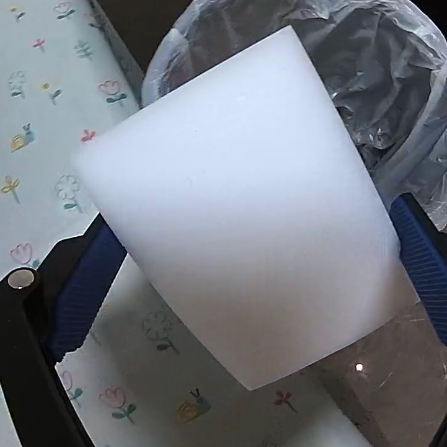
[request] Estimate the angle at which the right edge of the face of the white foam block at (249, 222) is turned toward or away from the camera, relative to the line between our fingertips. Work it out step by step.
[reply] Normal (right, down, forward): x=0.02, y=0.38, z=-0.93
Line between the fingertips: x=1.00, y=0.02, z=-0.07
Result: 6 degrees away from the camera
